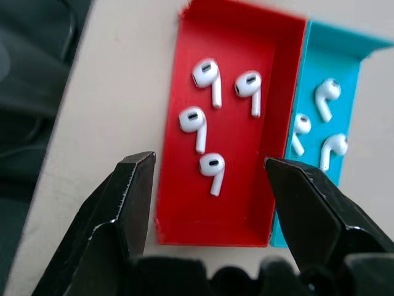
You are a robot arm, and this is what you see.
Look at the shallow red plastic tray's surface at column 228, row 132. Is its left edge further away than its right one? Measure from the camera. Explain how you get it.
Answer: Normal (right, down, forward): (0.19, 0.10, -0.98)
Result: nope
